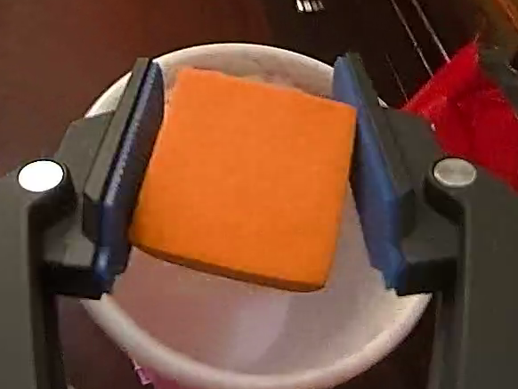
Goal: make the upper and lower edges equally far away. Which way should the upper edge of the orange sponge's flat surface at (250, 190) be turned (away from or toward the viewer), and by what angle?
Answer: Turn it 15 deg toward the viewer.
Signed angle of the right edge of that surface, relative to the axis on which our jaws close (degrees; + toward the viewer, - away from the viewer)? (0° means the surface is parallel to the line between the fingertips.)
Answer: -3
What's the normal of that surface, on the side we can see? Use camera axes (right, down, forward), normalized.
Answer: x=0.07, y=-0.25, z=-0.96
